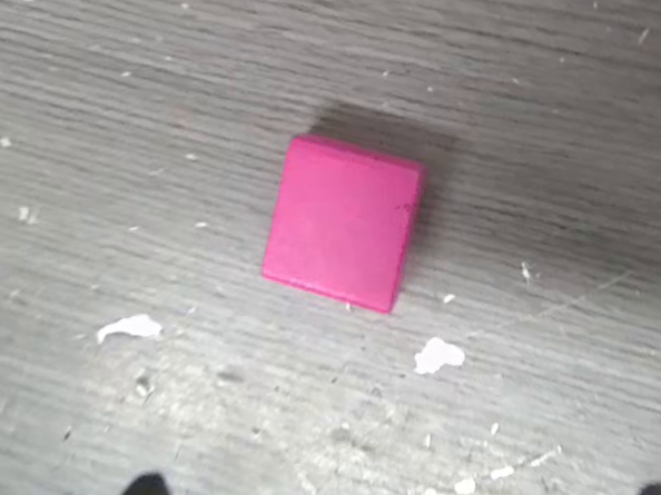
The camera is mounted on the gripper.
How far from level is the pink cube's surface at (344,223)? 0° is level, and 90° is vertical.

1 degree.

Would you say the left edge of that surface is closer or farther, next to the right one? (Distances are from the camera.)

Farther.

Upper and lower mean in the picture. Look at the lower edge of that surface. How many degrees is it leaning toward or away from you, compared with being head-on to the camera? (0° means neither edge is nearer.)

Away by 10 degrees.

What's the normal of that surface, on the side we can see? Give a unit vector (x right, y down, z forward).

[-0.25, 0.19, -0.95]

